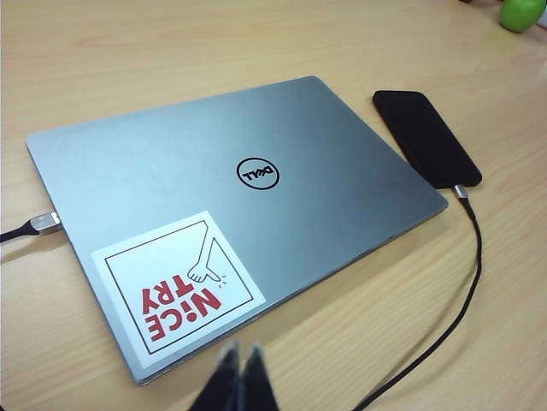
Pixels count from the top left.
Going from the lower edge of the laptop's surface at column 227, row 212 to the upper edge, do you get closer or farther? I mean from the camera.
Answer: farther
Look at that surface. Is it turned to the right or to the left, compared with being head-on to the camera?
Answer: to the right
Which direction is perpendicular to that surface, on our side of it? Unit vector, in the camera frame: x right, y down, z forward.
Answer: x=0.21, y=-0.62, z=-0.75
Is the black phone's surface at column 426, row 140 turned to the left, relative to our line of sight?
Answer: no
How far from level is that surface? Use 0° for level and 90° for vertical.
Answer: 1 deg
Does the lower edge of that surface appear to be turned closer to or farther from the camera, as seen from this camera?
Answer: closer to the camera
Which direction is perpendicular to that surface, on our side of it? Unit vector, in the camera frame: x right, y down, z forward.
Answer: x=0.20, y=-0.62, z=-0.76
